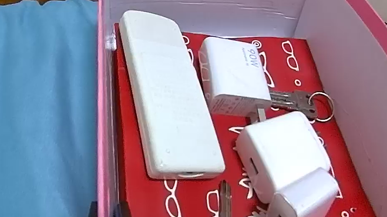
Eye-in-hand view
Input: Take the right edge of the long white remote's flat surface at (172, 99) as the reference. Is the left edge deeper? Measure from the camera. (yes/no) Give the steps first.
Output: Normal (right, down, forward): (0.40, -0.53, -0.75)
Result: no
